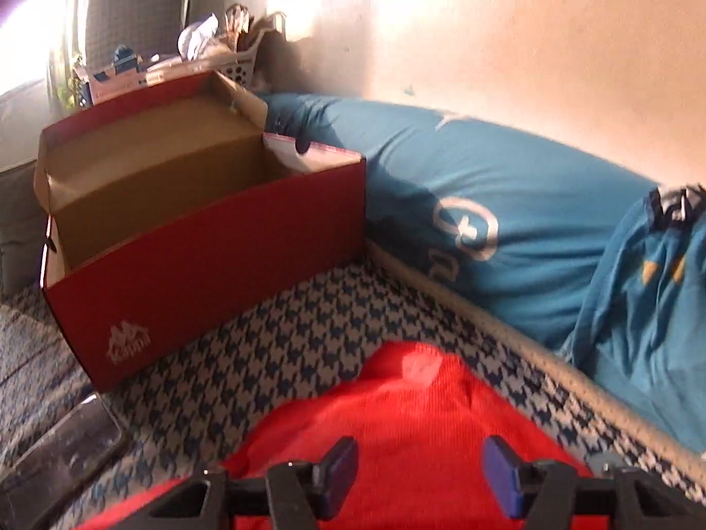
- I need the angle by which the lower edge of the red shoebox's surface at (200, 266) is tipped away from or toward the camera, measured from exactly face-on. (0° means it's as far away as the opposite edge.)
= away by 24°
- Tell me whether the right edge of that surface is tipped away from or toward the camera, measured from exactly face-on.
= away
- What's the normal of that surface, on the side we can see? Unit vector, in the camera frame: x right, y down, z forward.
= [0.64, 0.41, -0.65]
